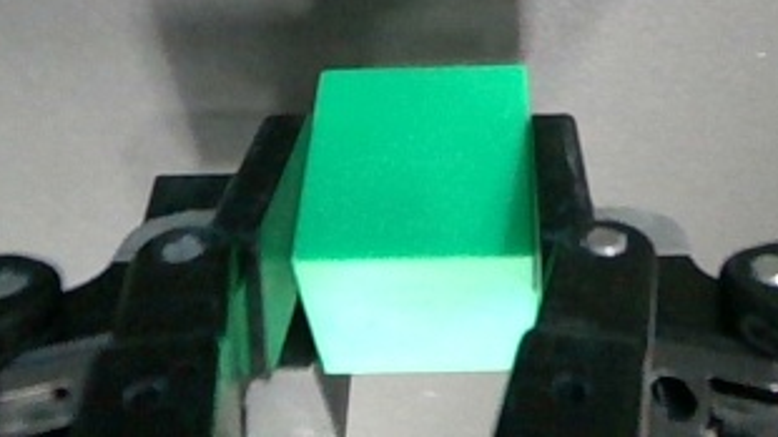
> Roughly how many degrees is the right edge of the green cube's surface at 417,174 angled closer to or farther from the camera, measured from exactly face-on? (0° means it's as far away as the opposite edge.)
Closer by 4°
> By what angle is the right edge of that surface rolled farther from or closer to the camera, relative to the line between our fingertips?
0°
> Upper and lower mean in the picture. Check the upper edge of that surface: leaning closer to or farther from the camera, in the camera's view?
Farther
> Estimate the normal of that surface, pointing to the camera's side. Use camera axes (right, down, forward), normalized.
x=-0.08, y=-0.52, z=-0.85
